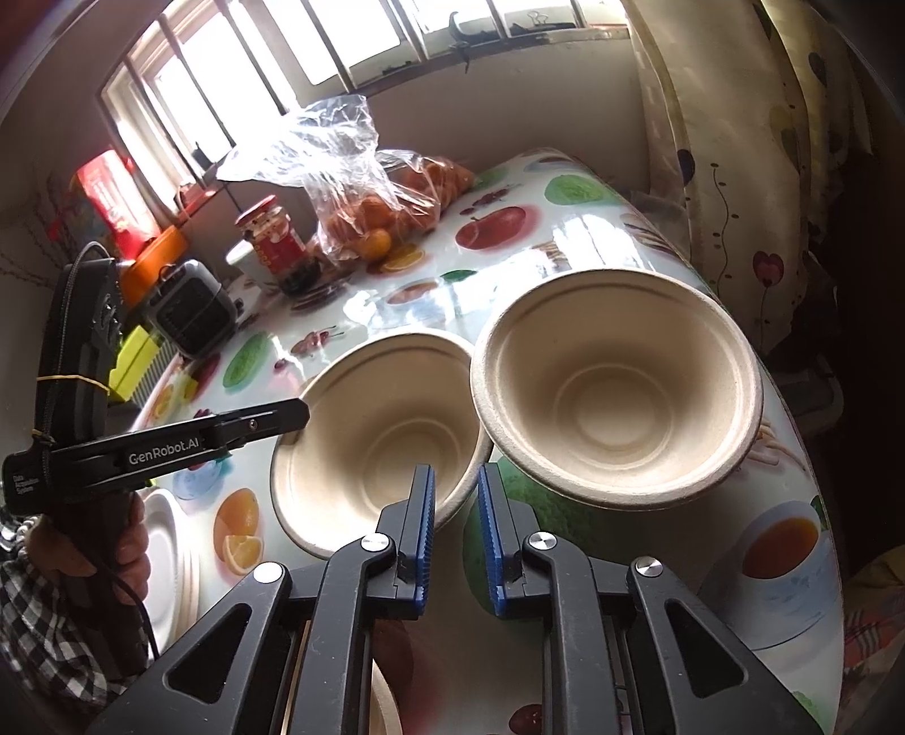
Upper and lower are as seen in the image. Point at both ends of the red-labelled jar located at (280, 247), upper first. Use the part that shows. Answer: (255, 204) and (306, 290)
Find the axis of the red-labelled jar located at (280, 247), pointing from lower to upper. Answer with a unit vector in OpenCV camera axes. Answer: (-0.29, -0.67, -0.68)
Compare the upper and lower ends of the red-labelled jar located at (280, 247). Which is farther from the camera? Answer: the lower end
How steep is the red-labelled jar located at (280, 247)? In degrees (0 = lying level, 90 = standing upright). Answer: 86 degrees
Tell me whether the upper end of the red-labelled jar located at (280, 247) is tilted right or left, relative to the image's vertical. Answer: left
